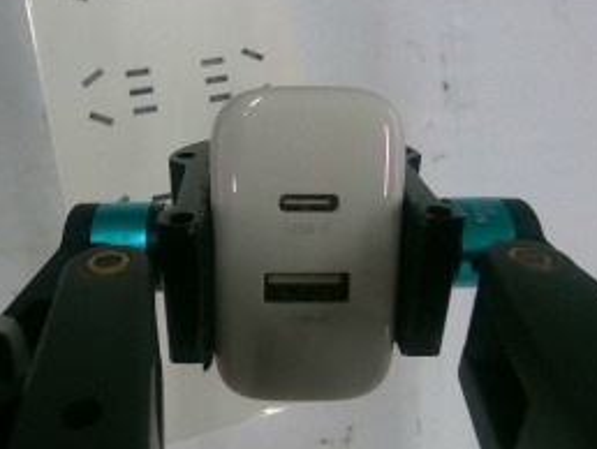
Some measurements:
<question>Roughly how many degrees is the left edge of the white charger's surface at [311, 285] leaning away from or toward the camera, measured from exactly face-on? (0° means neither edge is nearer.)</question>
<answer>5° toward the camera.</answer>
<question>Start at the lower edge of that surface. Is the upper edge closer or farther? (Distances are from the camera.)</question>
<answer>Closer.</answer>
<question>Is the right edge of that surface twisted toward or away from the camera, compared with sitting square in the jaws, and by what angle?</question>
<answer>2° toward the camera.</answer>
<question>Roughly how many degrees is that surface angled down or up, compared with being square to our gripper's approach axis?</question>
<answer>9° up.</answer>
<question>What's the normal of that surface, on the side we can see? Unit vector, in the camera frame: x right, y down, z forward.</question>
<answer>[0.07, 0.19, -0.98]</answer>
